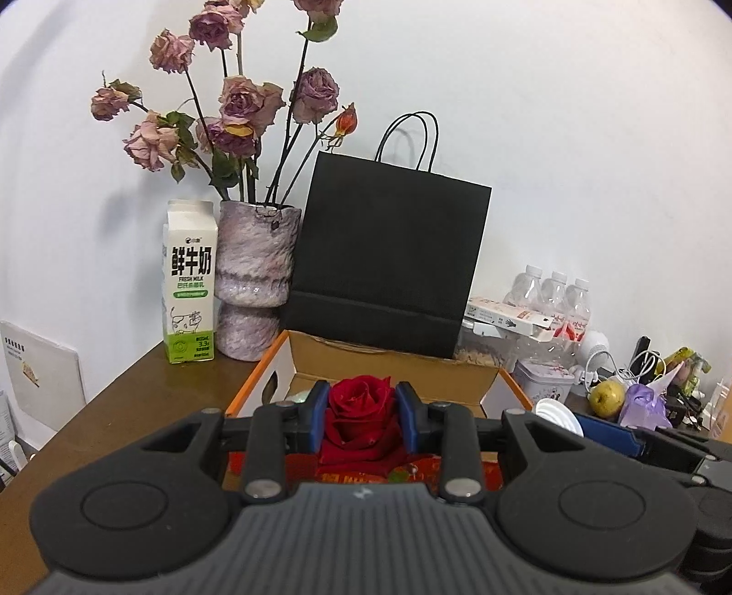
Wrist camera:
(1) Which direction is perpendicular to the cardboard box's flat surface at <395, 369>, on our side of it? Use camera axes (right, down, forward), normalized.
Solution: [-0.02, 0.23, -0.97]
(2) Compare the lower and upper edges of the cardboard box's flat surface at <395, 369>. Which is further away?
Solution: lower
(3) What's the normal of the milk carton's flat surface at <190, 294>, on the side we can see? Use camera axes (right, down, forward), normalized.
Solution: [0.62, 0.28, -0.73]
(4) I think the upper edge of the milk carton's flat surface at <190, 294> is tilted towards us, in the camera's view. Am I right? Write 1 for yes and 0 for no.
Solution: 1
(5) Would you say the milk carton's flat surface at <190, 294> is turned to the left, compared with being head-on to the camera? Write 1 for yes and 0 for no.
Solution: 0
